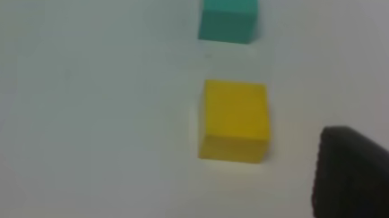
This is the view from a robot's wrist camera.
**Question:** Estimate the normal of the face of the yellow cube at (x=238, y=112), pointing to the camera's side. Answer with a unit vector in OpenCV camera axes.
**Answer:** (0.08, -0.42, -0.90)

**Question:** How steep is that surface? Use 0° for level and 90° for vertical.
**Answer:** 5 degrees

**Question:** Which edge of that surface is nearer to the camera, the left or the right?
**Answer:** left

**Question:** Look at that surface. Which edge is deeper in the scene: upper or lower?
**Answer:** upper

